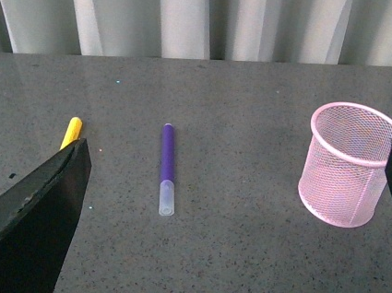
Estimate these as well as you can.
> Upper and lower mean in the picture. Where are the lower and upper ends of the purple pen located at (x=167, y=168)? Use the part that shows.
(x=166, y=215) and (x=168, y=123)
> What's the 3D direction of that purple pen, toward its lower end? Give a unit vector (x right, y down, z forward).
[0.05, 0.68, -0.73]
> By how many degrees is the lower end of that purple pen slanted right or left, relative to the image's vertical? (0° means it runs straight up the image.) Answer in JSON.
{"direction": "left", "degrees": 1}
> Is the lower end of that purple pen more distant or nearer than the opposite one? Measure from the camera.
nearer
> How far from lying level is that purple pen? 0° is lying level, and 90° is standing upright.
1°
